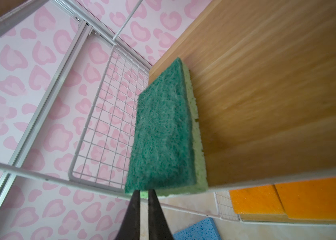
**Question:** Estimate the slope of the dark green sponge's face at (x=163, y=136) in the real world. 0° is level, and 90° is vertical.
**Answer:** 4°.

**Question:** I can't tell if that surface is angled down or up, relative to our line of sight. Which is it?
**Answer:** Up.

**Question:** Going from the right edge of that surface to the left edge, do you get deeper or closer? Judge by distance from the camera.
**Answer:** Deeper.

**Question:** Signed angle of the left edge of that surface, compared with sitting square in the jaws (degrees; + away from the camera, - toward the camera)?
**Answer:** 50

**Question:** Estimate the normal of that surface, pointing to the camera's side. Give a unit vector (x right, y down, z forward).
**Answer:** (-0.66, -0.40, -0.63)

